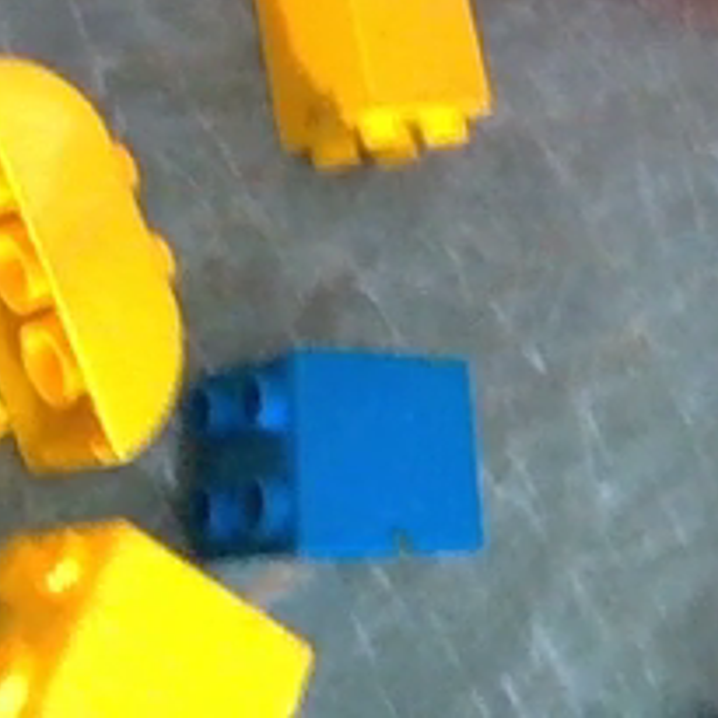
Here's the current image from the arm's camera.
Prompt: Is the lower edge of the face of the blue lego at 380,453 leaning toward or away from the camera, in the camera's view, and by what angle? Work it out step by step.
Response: Normal (right, down, forward): [0.60, -0.13, -0.79]
Result: 6 deg toward

